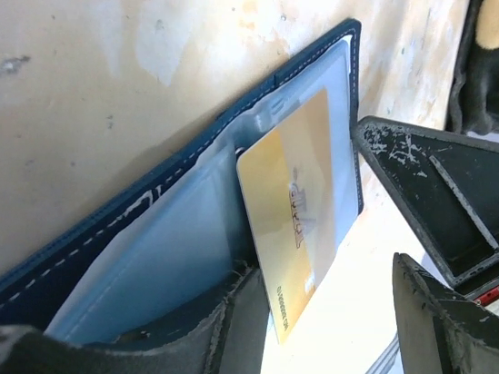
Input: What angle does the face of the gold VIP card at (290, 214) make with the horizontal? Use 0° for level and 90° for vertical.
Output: 6 degrees.
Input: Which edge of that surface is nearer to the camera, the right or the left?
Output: Left.
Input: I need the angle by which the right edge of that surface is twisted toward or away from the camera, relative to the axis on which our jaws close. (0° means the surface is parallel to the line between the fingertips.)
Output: Away by 65 degrees.
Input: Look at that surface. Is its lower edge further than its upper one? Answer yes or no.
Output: Yes.
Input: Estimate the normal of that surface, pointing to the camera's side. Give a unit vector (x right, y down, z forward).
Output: x=0.82, y=0.20, z=-0.54
